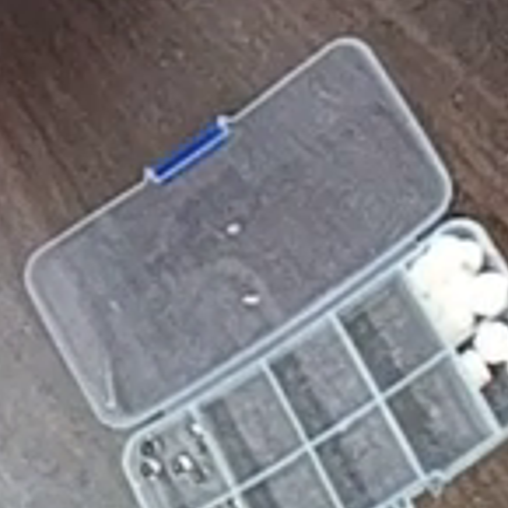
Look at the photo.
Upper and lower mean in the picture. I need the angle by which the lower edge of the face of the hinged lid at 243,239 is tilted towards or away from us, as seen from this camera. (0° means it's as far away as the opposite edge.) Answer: 10 degrees towards
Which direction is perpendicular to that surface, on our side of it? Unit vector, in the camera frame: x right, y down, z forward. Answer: (-0.09, -0.17, -0.98)
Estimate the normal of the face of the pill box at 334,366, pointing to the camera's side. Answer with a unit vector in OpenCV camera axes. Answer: (-0.12, -0.21, -0.97)
